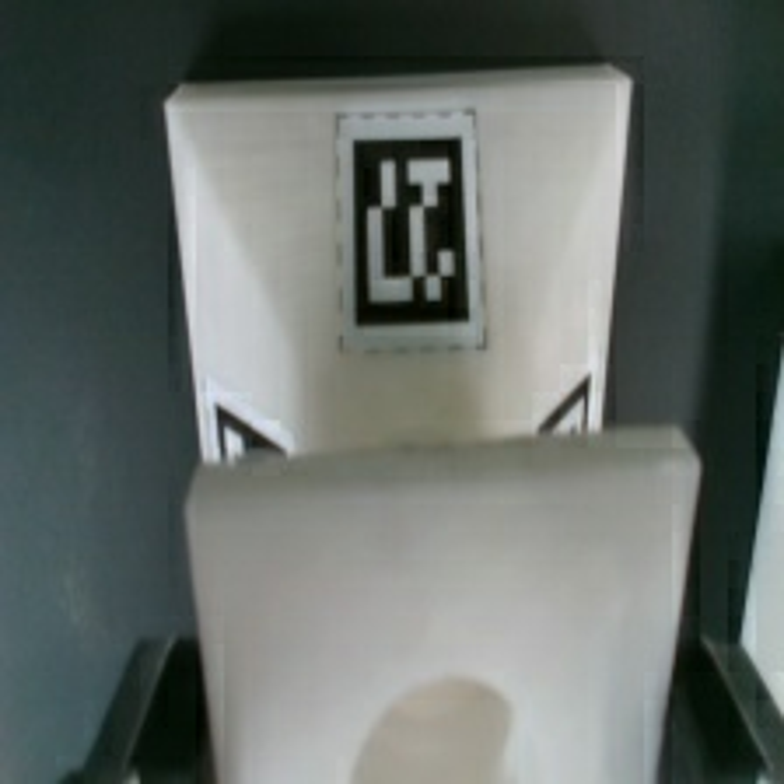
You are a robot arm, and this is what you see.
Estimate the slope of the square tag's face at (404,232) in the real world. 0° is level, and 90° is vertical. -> 15°
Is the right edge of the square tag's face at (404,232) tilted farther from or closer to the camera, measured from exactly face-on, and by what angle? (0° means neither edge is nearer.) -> farther by 4°
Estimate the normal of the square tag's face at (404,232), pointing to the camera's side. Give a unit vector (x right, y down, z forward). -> [0.05, 0.17, -0.98]
